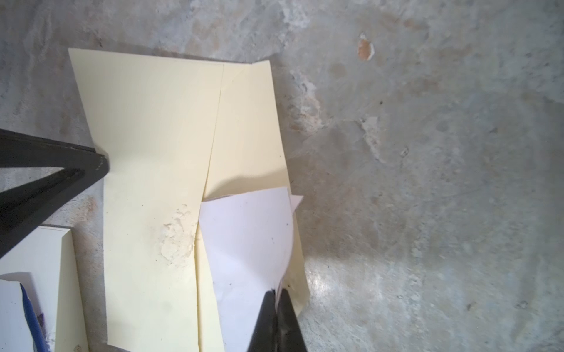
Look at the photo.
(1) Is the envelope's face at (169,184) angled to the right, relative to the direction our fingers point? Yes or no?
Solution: no
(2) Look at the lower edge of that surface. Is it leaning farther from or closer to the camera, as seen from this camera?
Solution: farther from the camera
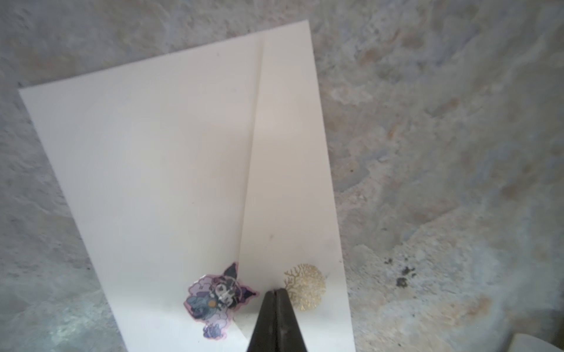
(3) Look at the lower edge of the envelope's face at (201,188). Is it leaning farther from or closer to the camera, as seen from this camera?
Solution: farther from the camera
